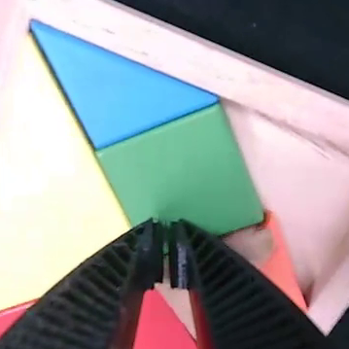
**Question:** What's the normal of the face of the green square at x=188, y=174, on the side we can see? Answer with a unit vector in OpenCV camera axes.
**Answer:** x=-0.06, y=0.40, z=-0.92

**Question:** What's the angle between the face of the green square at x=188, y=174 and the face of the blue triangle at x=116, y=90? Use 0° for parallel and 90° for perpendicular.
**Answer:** 3°.

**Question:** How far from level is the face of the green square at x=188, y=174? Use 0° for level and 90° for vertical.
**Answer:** 1°.

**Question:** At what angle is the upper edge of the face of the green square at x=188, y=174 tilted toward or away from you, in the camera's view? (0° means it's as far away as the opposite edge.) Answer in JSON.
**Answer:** {"direction": "toward", "degrees": 23}

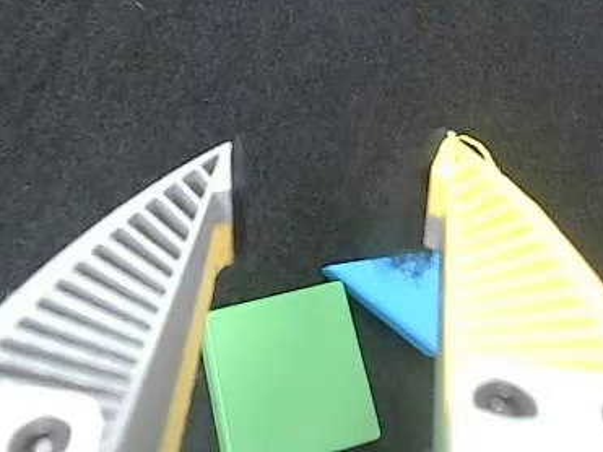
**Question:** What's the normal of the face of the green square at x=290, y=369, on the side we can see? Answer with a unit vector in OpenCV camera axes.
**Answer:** x=0.28, y=-0.16, z=-0.94

